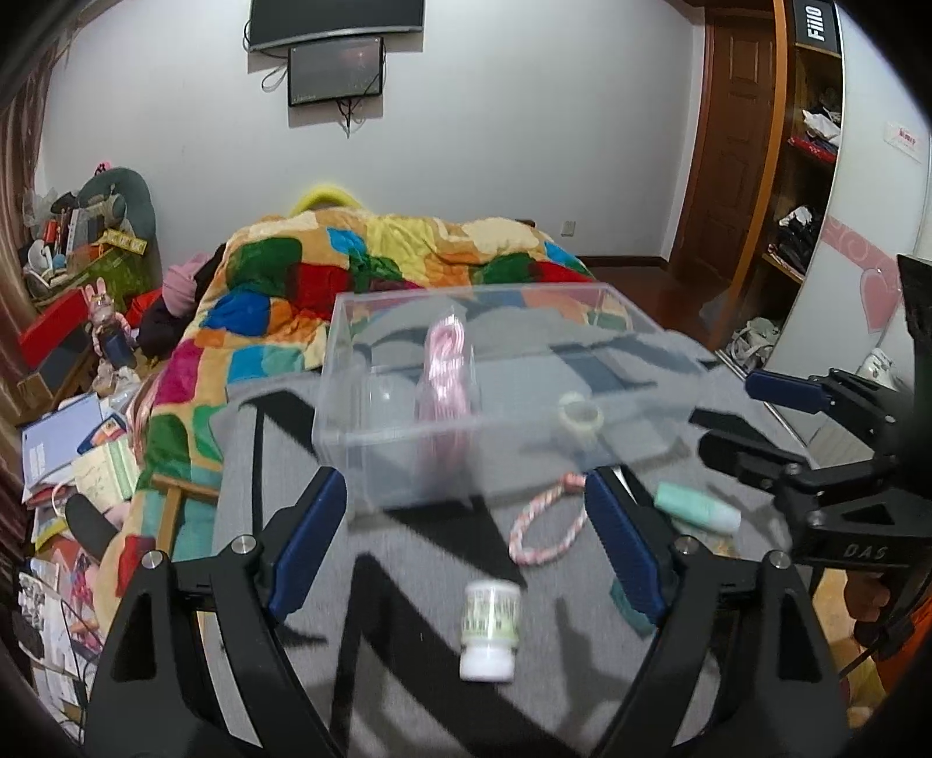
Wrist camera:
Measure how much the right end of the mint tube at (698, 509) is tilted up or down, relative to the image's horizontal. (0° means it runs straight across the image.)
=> 22 deg down
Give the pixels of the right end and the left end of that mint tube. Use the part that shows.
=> (740, 525) and (656, 491)
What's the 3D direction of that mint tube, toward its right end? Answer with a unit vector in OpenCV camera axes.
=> x=0.82, y=0.34, z=-0.47
